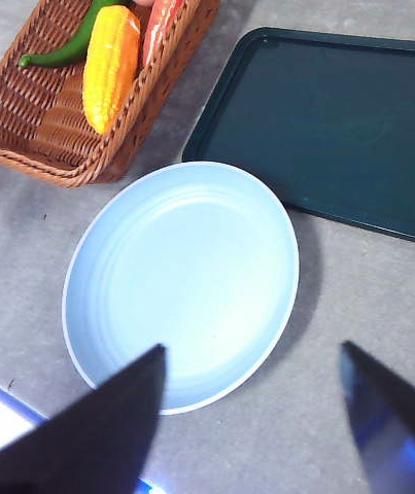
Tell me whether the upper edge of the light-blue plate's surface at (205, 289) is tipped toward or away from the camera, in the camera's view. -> away
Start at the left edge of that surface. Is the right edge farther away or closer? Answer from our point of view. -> closer
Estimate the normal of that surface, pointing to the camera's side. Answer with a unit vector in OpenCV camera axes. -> (-0.43, -0.35, -0.83)
